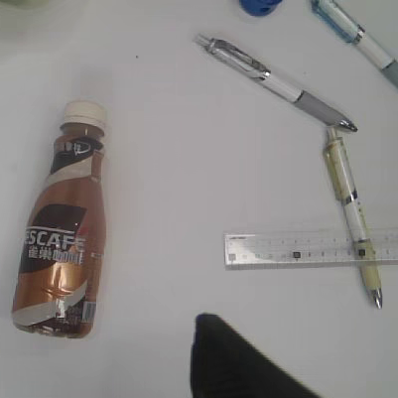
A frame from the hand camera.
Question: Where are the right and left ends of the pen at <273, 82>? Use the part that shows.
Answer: <354, 133> and <198, 34>

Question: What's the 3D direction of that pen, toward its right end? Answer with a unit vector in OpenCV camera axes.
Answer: [0.82, 0.53, 0.20]

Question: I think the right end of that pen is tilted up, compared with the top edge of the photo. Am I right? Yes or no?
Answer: No.

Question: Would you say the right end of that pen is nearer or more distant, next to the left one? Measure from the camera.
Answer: More distant.

